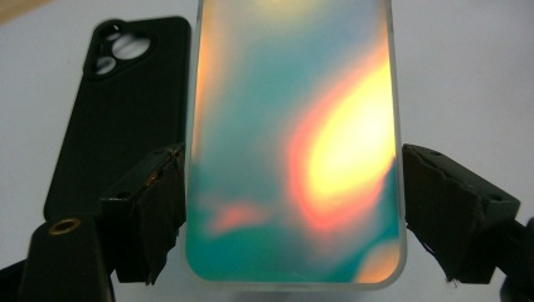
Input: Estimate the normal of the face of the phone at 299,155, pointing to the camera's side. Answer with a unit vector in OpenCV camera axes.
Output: x=-0.04, y=-0.16, z=-0.99
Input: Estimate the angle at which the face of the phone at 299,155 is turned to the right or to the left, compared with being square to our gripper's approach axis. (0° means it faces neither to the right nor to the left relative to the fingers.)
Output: 3° left
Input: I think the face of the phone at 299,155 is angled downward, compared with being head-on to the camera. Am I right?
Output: nope
